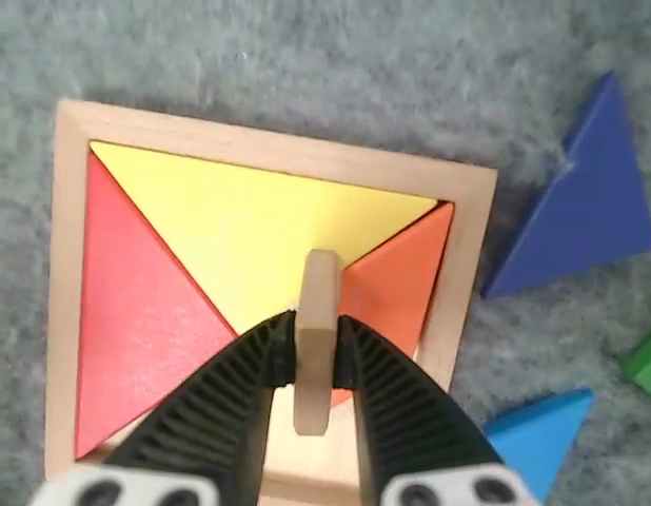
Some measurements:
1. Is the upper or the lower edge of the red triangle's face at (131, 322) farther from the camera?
Lower.
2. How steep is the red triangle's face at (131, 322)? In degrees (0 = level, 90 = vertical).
0 degrees.
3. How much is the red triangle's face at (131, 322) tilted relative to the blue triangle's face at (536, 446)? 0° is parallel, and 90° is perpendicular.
2 degrees.
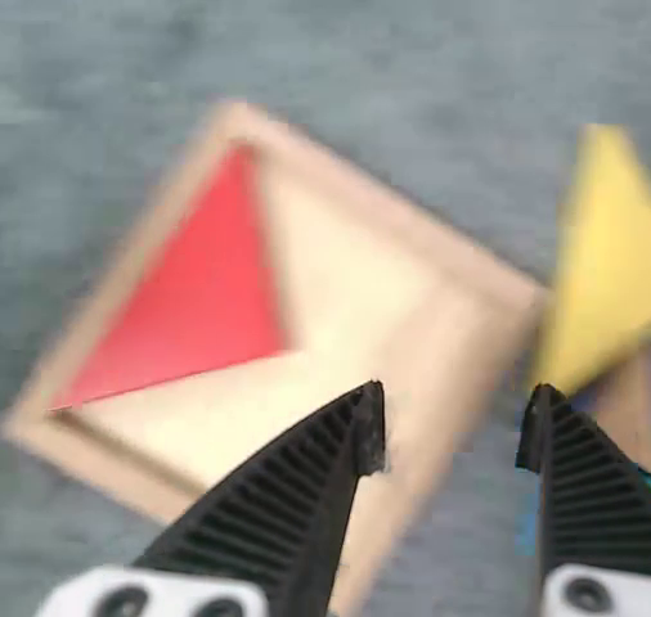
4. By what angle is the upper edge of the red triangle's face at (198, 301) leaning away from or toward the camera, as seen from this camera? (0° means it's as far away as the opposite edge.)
Away by 3 degrees.
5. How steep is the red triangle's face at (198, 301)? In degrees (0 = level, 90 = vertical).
0 degrees.
